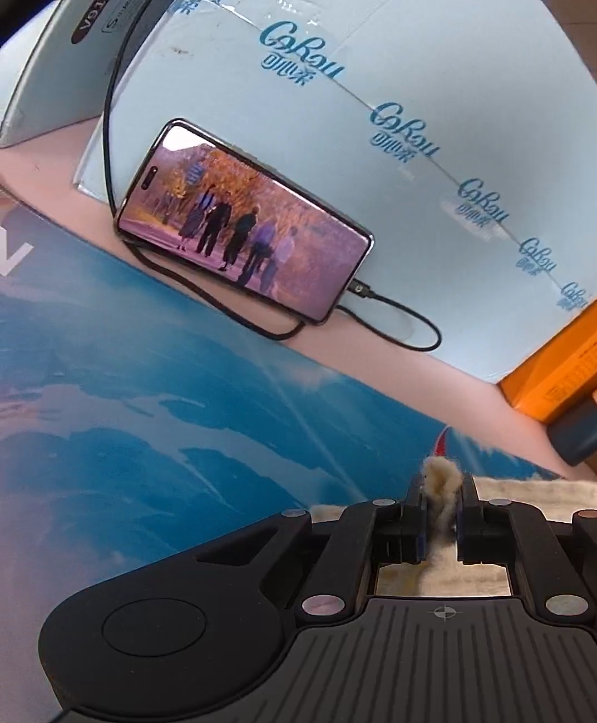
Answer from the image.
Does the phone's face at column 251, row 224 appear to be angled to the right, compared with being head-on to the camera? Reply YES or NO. YES
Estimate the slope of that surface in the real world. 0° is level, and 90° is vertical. 70 degrees
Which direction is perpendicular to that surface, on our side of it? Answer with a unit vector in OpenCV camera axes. [0.28, 0.43, -0.86]
